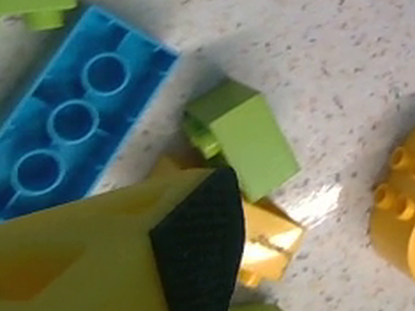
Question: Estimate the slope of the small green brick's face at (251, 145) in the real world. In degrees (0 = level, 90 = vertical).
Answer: 0°

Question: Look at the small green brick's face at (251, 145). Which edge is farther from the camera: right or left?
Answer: right

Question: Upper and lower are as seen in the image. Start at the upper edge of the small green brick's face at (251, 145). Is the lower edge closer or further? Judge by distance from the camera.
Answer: further

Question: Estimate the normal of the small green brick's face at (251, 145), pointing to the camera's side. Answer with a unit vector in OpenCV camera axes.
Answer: x=0.28, y=0.23, z=-0.93

